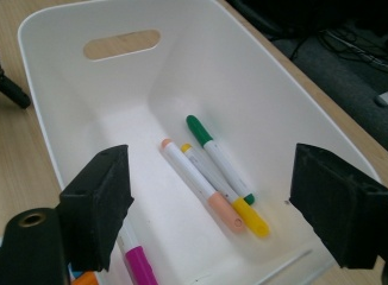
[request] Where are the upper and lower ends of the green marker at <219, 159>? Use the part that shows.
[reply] <188, 116> and <251, 203>
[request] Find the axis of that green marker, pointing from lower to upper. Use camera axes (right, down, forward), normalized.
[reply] (-0.53, -0.76, 0.37)
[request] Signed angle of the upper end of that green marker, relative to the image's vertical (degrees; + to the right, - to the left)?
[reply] -36
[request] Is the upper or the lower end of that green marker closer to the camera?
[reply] the lower end
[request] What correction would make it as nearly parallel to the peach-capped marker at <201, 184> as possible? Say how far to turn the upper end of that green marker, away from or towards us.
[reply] turn it 2° towards us
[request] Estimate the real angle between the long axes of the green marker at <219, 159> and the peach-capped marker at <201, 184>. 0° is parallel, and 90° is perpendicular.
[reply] 8°
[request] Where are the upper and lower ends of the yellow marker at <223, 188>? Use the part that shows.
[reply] <183, 145> and <267, 234>
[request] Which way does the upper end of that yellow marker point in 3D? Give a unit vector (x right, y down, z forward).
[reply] (-0.64, -0.66, 0.38)
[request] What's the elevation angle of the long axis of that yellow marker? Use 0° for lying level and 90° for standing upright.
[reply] 3°
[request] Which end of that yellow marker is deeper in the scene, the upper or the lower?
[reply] the upper end
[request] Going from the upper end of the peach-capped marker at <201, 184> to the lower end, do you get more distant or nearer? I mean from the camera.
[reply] nearer
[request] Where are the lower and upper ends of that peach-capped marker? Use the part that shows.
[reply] <243, 231> and <162, 141>
